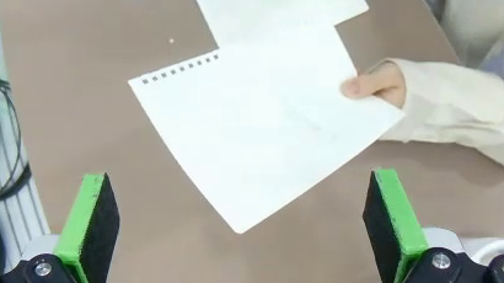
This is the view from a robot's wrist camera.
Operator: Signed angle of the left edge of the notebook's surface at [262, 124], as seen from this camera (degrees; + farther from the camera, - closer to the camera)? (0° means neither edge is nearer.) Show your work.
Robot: Normal (right, down, forward): x=-0.07, y=-0.17, z=-0.98
Result: 2
